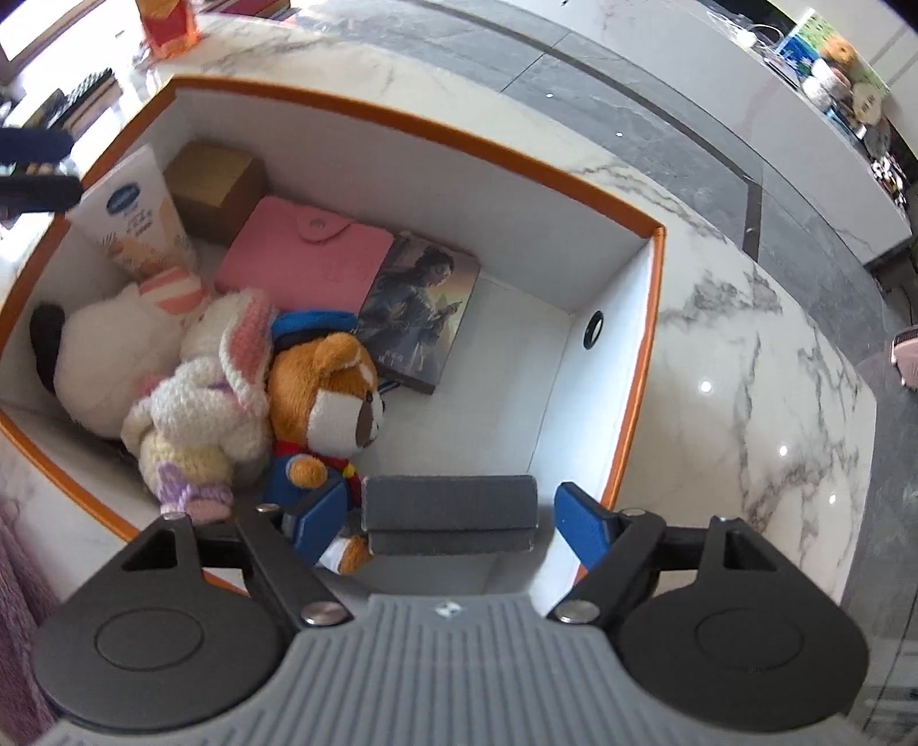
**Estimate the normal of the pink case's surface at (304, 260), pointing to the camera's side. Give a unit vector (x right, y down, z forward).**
(0.15, -0.28, -0.95)

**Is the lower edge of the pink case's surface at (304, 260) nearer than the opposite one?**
Yes

